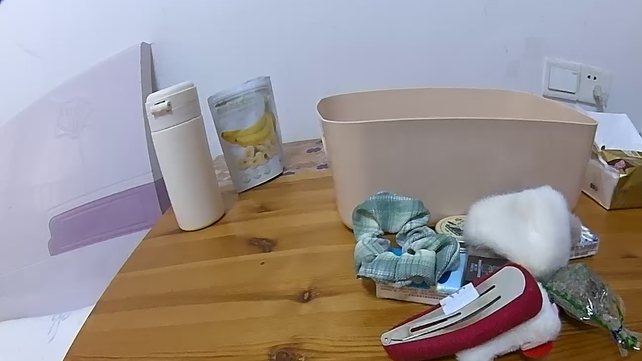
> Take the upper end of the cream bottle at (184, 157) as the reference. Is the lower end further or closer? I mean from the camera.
Further
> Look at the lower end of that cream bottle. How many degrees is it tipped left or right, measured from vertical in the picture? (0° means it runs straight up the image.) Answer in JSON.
{"direction": "right", "degrees": 13}
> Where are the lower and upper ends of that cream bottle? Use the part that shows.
(204, 228) and (170, 85)
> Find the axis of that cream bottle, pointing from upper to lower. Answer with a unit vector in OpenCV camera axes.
x=0.11, y=0.92, z=0.38
